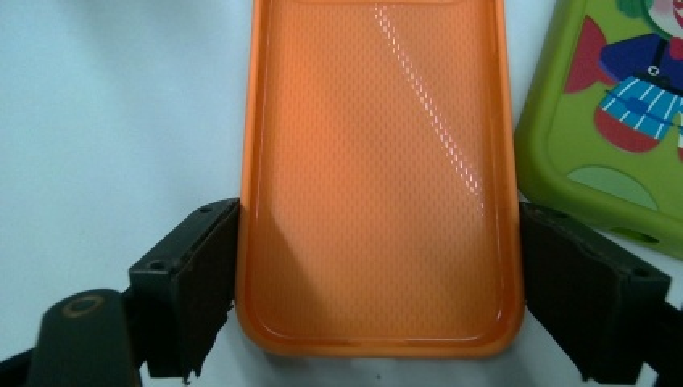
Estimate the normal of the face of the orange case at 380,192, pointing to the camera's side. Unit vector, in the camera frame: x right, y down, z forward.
x=-0.02, y=-0.22, z=-0.98
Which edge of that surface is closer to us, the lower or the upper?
Lower.
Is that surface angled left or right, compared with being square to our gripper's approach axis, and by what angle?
2 deg left.
